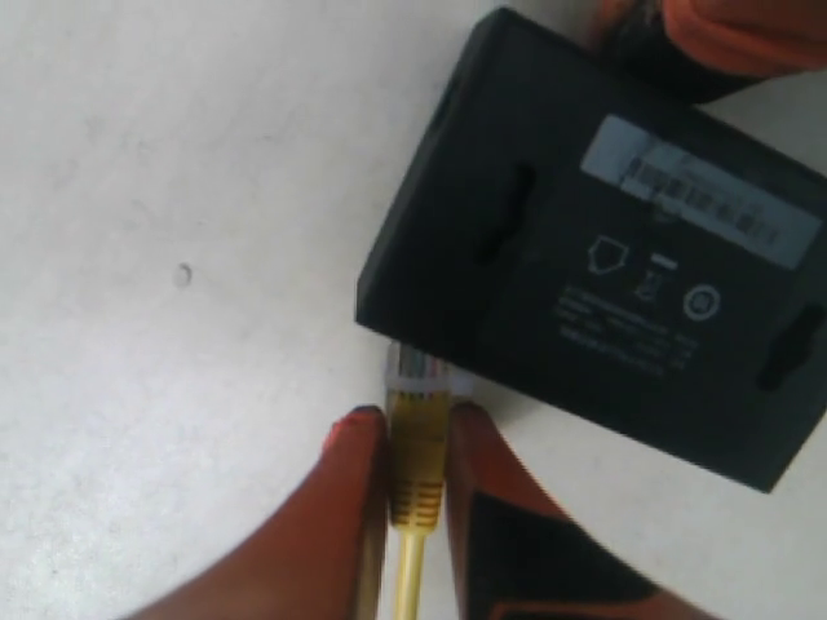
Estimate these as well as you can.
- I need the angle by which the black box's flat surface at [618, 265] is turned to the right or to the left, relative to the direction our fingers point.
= 1° to the right.
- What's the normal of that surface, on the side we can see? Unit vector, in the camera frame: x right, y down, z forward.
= x=0.03, y=0.31, z=-0.95
